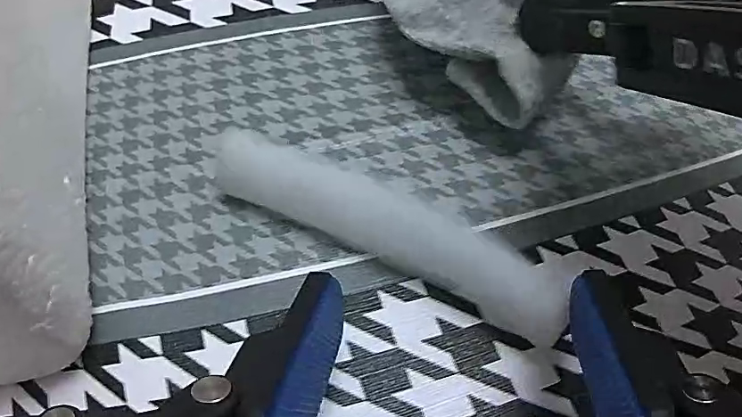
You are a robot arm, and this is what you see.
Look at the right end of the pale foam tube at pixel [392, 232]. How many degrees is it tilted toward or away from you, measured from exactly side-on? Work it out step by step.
Ends: right [571, 313]; left [217, 142]
Axis, left to right (right, down, forward): (0.87, 0.42, -0.24)
Result: 12 degrees toward me.
